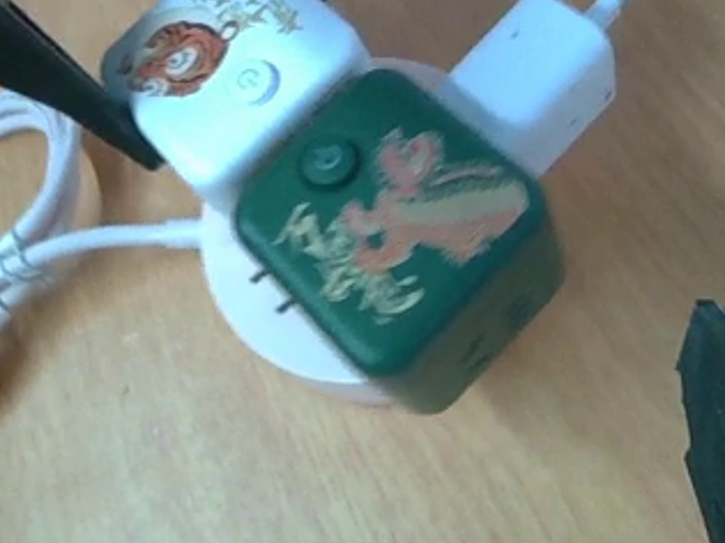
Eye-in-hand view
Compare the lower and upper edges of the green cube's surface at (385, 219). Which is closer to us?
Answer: The lower edge.
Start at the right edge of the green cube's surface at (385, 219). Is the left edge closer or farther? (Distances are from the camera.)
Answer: Farther.
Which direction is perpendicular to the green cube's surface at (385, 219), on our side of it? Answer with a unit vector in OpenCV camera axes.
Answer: [-0.26, -0.28, -0.92]
